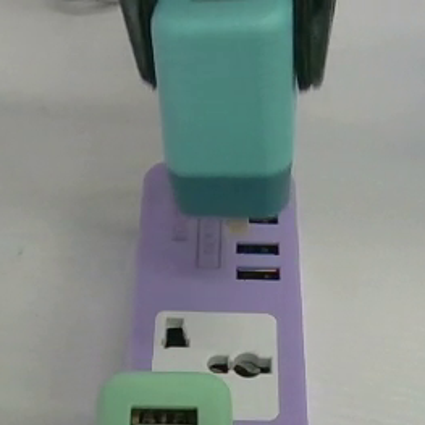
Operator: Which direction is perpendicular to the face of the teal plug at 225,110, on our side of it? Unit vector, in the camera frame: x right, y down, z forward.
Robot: [-0.12, 0.58, -0.81]
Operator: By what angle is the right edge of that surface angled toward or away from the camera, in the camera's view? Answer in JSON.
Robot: {"direction": "toward", "degrees": 7}
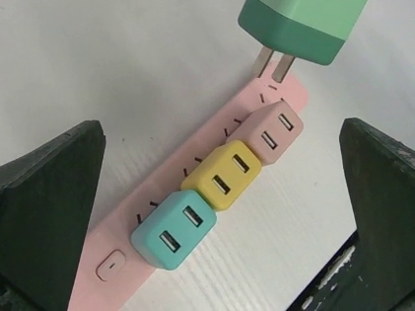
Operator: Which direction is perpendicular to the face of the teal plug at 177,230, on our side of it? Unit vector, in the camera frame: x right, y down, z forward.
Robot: [0.33, -0.14, -0.93]
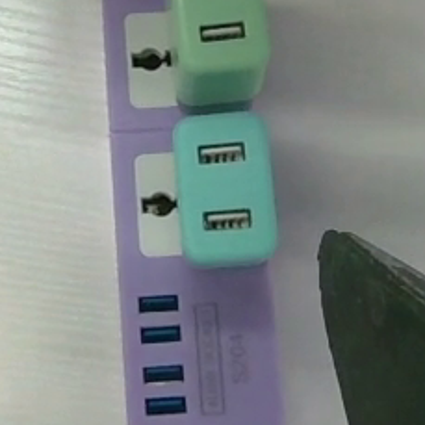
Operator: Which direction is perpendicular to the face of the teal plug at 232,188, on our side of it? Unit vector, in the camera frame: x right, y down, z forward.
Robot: [0.04, -0.07, -1.00]
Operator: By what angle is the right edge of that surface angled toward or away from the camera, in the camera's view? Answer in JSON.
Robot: {"direction": "away", "degrees": 4}
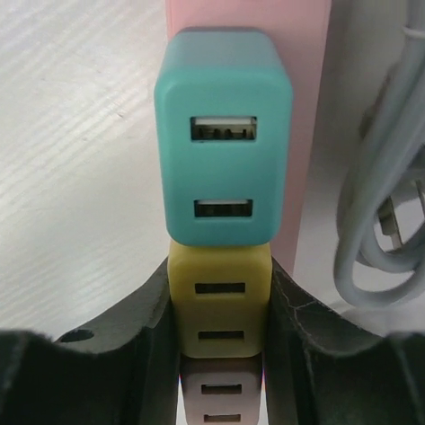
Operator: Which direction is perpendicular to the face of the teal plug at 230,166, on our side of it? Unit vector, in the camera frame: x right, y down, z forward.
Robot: [0.02, 0.55, -0.84]
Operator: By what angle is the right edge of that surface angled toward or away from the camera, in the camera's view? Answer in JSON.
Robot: {"direction": "away", "degrees": 4}
